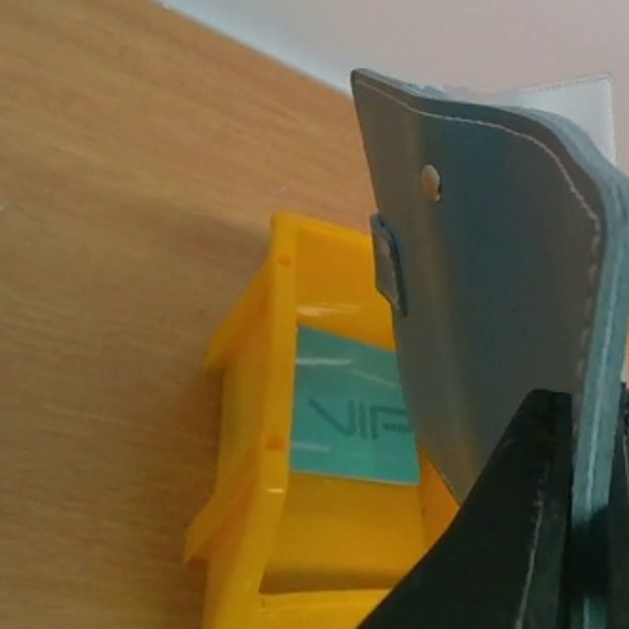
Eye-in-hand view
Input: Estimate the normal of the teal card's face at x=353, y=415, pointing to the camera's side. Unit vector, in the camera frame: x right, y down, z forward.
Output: [0.42, -0.59, -0.69]
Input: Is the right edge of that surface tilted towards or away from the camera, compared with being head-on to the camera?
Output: Away
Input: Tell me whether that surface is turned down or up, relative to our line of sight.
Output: Up
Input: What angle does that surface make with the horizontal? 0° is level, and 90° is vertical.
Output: 1 degree
